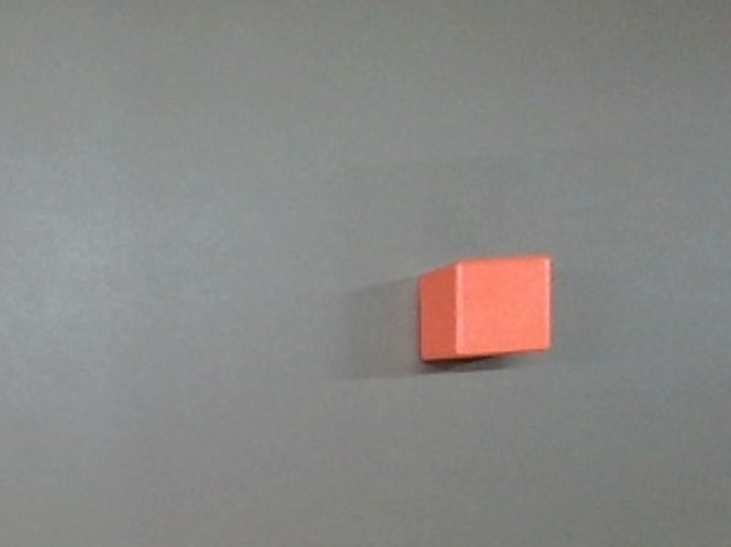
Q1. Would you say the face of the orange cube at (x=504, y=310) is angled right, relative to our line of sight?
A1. yes

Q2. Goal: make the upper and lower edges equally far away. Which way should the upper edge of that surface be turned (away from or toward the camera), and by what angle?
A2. turn it toward the camera by 5°

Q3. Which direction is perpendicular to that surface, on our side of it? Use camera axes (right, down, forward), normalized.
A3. x=0.32, y=-0.12, z=-0.94

